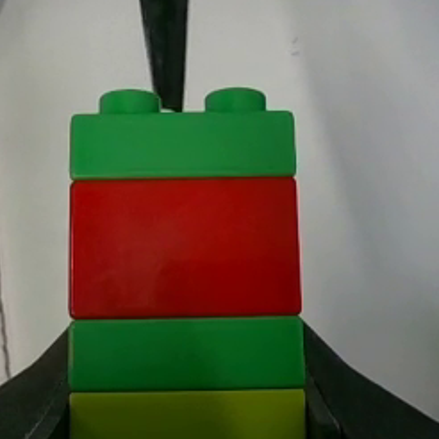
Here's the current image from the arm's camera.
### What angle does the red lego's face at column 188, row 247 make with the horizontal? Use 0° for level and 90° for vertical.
27 deg.

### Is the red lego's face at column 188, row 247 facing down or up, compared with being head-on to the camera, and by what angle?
7 deg up.

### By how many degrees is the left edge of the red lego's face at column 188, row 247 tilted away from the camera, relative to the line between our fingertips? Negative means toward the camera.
0

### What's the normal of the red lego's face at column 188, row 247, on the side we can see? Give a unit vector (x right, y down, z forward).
(0.04, -0.17, -0.98)

